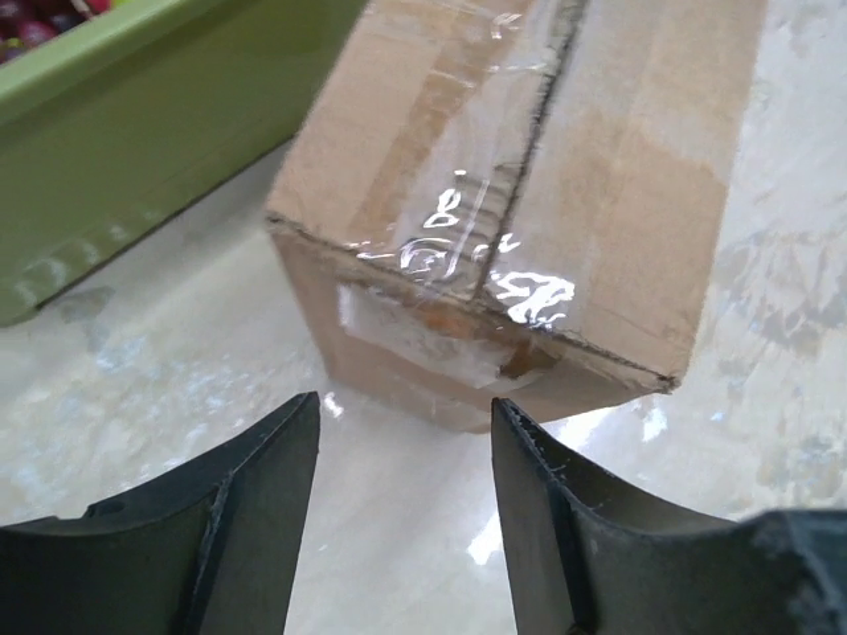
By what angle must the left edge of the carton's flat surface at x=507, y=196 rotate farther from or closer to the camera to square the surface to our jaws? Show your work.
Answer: Normal (right, down, forward): (0.02, -0.27, -0.96)
Line between the fingertips: (1.00, 0.00, 0.00)
Result: turn it 1 degree farther from the camera
